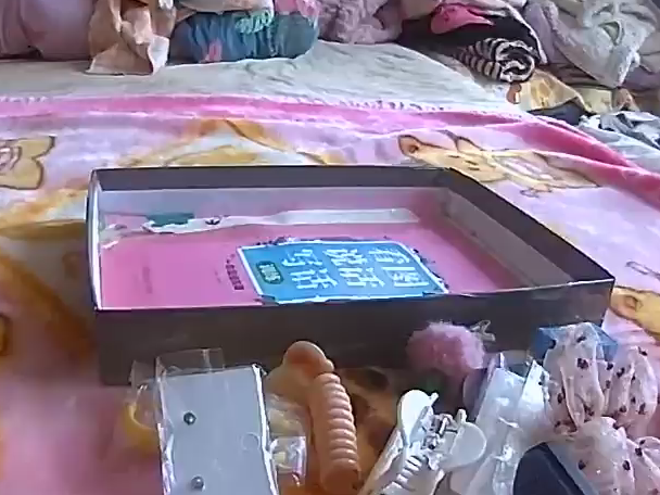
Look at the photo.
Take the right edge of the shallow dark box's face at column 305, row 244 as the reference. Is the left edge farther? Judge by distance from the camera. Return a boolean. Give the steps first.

Normal (right, down, forward): [0.10, -0.91, -0.40]
Result: false

